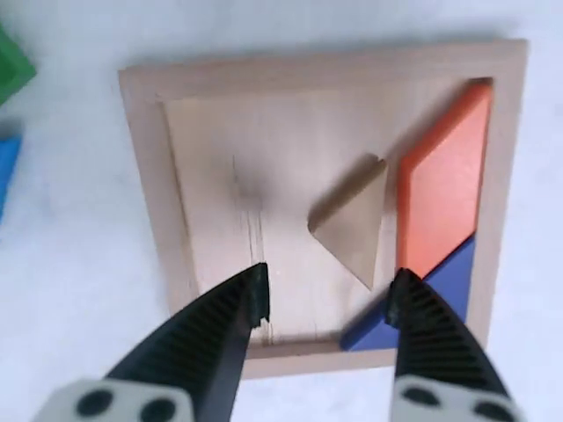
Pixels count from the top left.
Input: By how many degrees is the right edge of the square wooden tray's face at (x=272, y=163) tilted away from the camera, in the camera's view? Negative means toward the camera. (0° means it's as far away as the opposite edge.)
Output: 2
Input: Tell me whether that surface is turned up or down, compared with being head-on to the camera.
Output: down
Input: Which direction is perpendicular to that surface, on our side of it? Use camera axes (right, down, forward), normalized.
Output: (0.06, 0.38, -0.92)
